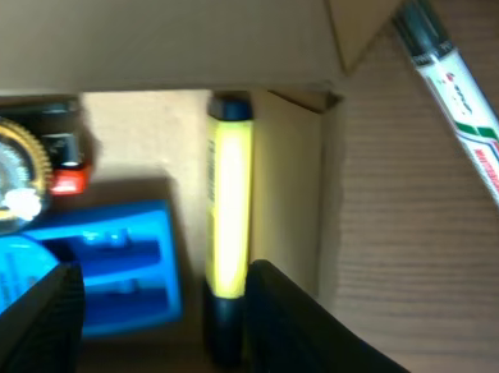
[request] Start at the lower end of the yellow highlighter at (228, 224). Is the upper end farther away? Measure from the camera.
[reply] no
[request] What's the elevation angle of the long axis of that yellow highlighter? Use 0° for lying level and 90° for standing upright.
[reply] 1 degree
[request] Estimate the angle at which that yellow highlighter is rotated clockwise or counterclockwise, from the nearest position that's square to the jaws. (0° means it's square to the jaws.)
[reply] clockwise by 1 degree
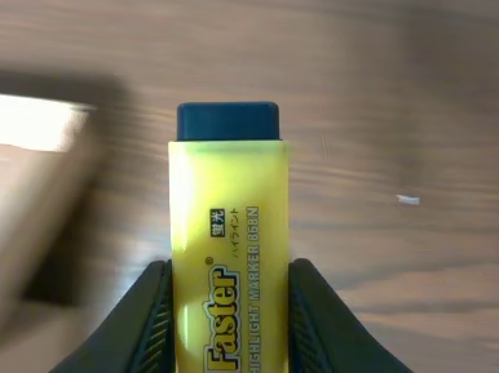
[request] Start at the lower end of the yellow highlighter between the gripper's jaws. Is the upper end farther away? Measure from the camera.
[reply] no
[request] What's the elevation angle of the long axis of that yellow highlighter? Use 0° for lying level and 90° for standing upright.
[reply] 5 degrees
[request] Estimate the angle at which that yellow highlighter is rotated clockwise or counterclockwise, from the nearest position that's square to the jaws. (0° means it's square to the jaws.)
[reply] 0 degrees
